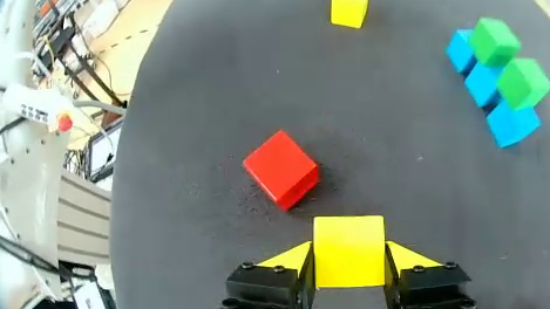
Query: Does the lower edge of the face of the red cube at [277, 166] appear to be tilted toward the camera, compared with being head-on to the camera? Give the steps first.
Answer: Normal (right, down, forward): (-0.17, -0.37, -0.91)
Result: Yes.
